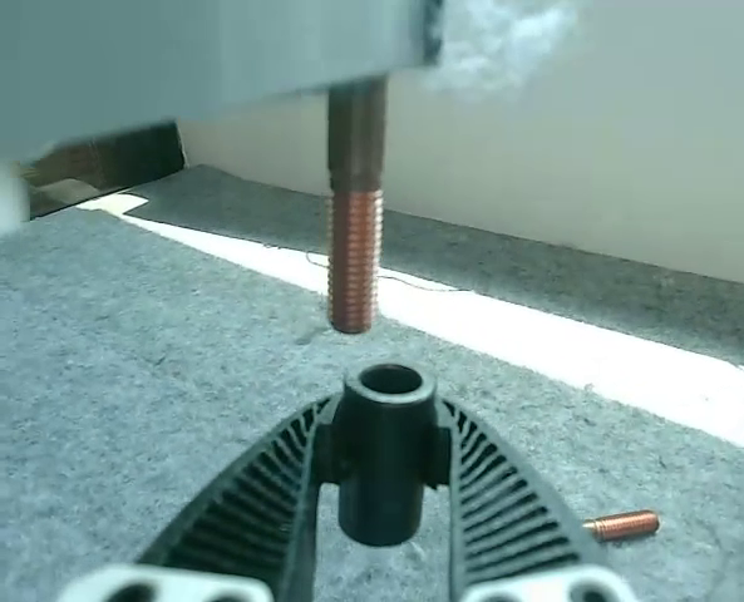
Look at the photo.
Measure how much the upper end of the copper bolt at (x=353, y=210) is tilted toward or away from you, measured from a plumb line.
toward me by 1°
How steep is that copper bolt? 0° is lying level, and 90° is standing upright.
82°
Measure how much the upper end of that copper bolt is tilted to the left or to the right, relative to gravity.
to the right by 7°
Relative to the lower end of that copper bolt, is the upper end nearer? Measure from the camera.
yes
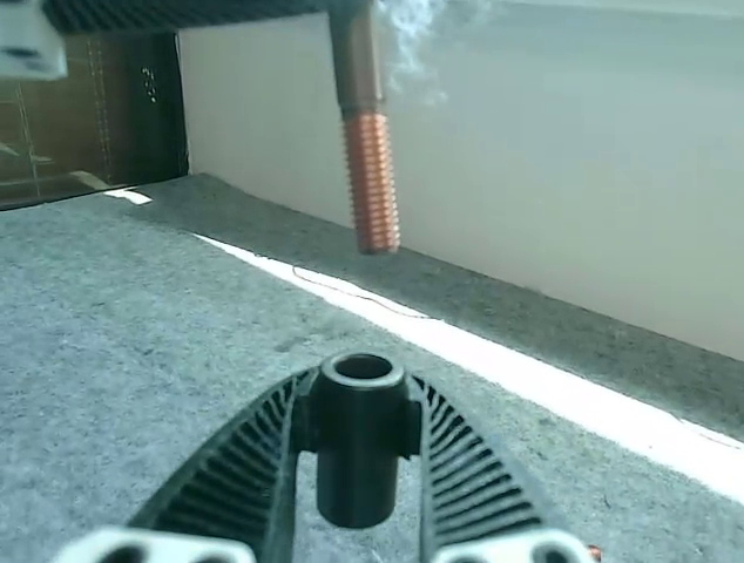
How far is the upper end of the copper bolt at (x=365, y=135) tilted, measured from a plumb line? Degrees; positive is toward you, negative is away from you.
-17
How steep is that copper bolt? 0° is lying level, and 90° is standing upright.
70°
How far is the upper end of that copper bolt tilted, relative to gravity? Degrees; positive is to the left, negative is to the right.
10
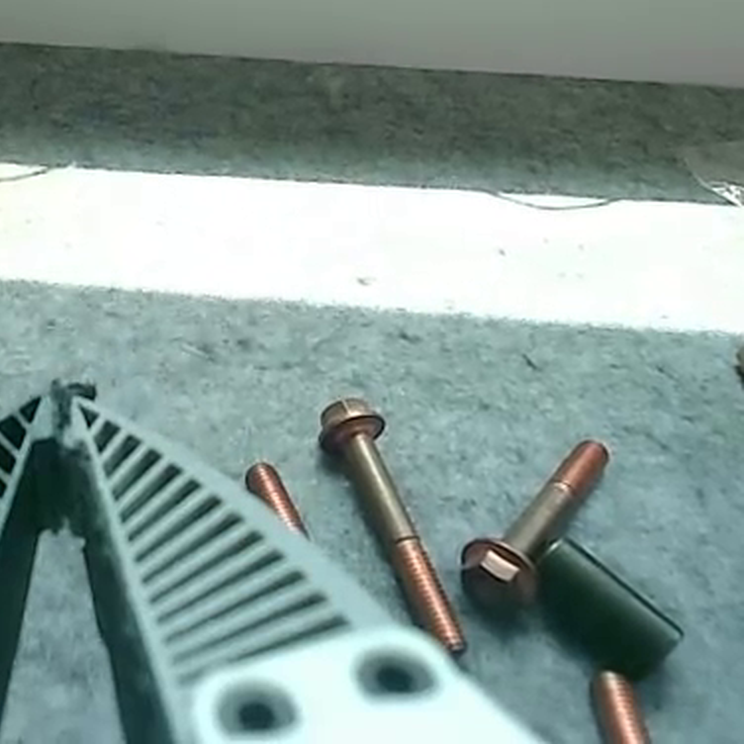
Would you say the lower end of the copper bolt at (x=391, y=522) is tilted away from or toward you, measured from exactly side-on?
toward me
